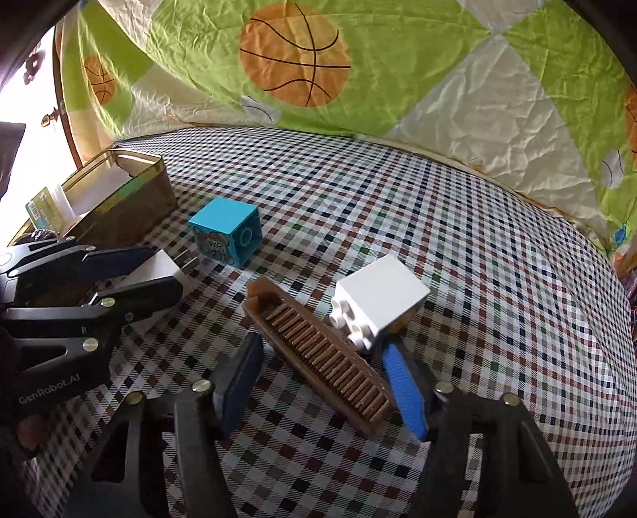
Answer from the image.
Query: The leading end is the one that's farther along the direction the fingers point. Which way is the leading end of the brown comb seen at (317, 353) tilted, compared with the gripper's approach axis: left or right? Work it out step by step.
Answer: Ends: upper (250, 281); lower (387, 420)
Axis, lower to upper (right, down, forward): (-0.67, -0.56, 0.48)
Fingers: (0.01, -0.19, 0.98)
Result: Left.
